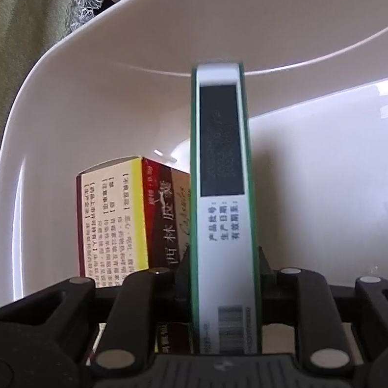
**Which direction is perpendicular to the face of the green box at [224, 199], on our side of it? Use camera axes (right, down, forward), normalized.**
x=-0.05, y=-0.31, z=-0.95

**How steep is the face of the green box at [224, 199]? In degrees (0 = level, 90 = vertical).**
30 deg

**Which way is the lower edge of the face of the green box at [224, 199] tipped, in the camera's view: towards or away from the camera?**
Towards

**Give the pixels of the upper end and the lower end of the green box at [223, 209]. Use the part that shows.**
[215, 63] and [230, 355]

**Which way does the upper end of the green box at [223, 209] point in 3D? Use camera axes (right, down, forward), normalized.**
x=-0.02, y=-0.95, z=0.31

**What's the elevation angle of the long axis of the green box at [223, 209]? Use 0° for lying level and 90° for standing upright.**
7 deg

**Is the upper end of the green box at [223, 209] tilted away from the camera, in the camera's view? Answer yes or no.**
Yes

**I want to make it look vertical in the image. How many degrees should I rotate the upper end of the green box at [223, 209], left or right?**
Turn it right by 3 deg

